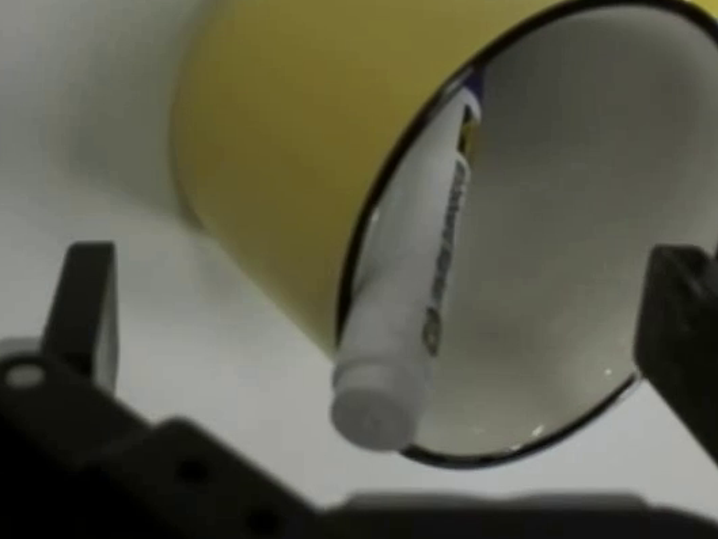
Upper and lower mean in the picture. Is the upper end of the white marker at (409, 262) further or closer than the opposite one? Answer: Further.
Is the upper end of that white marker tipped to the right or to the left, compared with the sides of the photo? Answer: To the right.
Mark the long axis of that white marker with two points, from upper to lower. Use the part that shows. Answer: (454, 80) and (363, 448)
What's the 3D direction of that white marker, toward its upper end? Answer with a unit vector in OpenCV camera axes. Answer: (0.20, -0.64, 0.74)
